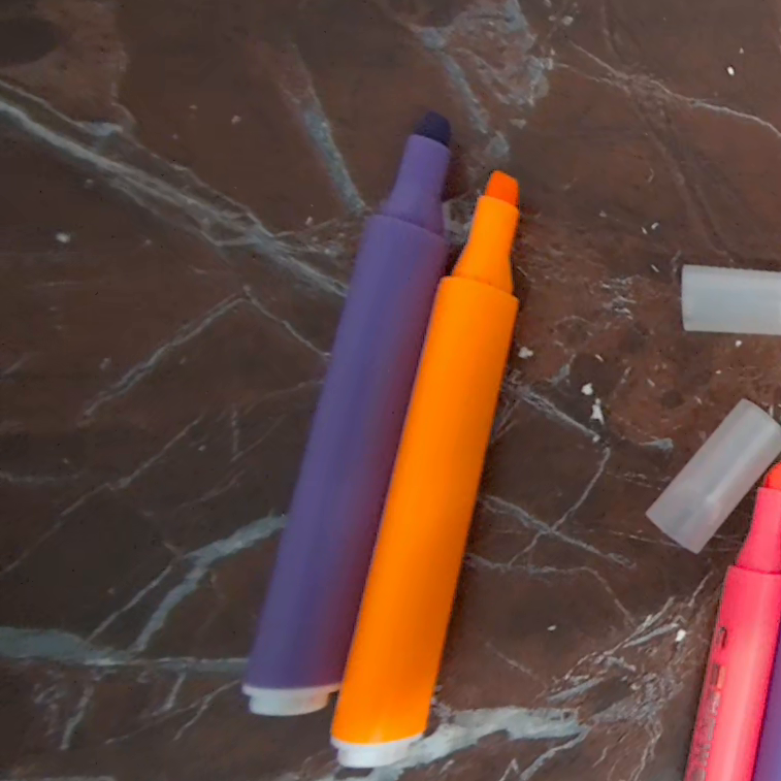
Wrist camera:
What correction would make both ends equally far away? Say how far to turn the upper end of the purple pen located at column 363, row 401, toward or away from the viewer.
Turn it toward the viewer by 3 degrees.

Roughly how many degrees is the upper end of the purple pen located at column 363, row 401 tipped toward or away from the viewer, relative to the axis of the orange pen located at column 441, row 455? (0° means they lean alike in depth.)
0 degrees.

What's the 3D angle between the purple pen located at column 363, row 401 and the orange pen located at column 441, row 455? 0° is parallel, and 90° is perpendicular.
0 degrees.

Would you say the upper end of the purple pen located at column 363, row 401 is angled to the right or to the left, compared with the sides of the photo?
To the right.

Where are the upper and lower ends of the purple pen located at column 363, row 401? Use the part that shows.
column 436, row 114 and column 284, row 714

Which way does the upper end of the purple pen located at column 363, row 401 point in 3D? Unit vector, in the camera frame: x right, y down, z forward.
[0.22, -0.97, 0.07]

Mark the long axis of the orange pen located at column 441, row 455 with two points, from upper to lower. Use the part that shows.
column 508, row 175 and column 367, row 767

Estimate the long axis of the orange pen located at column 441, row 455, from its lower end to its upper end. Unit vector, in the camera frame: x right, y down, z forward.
[0.22, -0.97, 0.07]

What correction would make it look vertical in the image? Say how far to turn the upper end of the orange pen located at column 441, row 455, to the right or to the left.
Turn it to the left by 13 degrees.

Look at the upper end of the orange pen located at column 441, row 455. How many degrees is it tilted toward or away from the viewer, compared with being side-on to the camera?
Away from the viewer by 1 degree.

